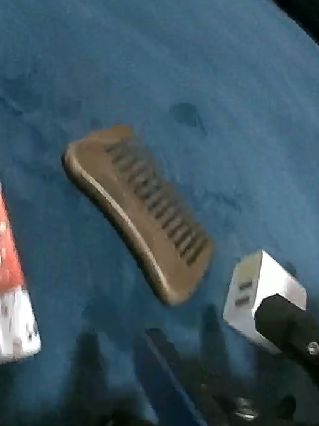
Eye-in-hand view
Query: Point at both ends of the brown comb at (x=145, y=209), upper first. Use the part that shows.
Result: (x=86, y=131) and (x=198, y=290)
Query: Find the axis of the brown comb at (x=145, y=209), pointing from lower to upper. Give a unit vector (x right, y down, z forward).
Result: [-0.58, -0.81, -0.08]
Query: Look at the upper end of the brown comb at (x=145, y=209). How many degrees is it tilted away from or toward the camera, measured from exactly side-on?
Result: 3 degrees toward
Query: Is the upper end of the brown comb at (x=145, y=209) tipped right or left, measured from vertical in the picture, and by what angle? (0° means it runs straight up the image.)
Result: 35 degrees left
